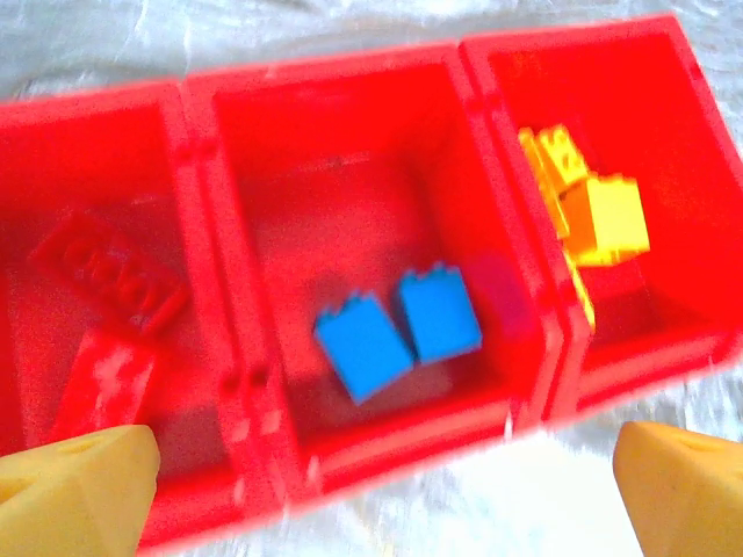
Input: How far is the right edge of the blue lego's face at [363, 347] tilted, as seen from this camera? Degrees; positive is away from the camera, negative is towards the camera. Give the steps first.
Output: Normal (right, down, forward): (0.15, -0.26, -0.96)
Result: 8
